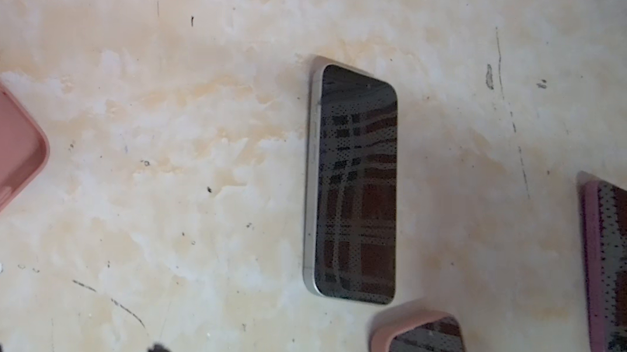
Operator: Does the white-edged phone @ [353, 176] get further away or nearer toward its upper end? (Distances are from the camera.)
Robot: Further away.
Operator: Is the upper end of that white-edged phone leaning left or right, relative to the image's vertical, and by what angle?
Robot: Right by 1 degree.
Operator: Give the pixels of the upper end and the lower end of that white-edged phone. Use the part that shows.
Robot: [356, 54] and [350, 301]
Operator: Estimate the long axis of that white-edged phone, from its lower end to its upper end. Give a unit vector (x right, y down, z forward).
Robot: [0.05, -0.98, 0.18]
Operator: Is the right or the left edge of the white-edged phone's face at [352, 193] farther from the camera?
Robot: The right edge.
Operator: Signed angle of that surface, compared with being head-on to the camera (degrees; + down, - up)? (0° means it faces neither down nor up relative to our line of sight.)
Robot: -5
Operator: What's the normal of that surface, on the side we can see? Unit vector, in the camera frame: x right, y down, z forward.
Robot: [0.73, -0.09, -0.68]
